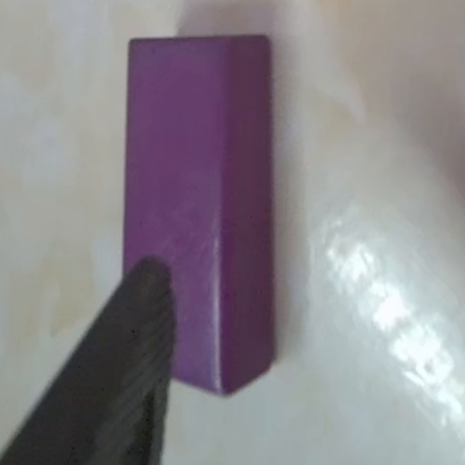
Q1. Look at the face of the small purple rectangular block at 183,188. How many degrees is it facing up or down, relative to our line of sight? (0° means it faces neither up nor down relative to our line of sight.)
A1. 12° down

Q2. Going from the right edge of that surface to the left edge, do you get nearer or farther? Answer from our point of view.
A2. farther

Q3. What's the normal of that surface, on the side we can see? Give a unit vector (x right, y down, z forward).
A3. (-0.63, 0.20, -0.75)

